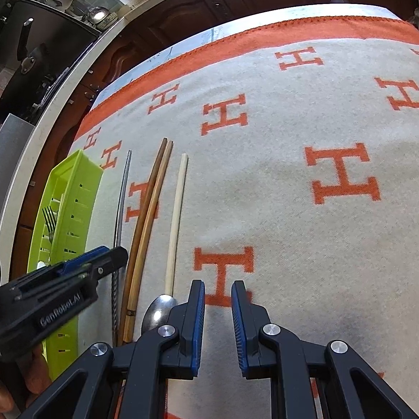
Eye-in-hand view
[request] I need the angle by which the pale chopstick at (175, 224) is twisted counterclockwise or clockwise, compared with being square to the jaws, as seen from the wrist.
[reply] 5 deg CW
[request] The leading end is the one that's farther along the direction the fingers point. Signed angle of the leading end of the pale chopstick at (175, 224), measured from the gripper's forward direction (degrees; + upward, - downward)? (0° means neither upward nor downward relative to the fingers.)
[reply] 62
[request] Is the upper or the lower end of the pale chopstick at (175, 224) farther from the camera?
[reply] Upper
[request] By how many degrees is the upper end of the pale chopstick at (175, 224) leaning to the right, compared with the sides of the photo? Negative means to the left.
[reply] 7
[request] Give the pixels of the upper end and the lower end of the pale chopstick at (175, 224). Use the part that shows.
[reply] (185, 153) and (168, 295)
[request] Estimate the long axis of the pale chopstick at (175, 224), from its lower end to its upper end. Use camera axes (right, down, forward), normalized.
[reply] (0.08, -0.94, 0.33)
